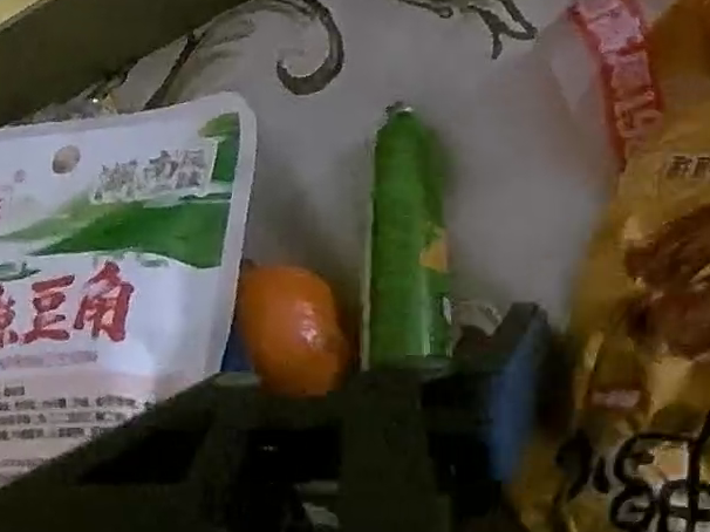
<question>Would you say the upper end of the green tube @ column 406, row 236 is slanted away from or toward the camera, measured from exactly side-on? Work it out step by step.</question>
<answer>Ends: upper column 405, row 103; lower column 411, row 368
Axis, lower to upper (right, down, forward): (0.02, -0.85, 0.53)
Result: Away.</answer>
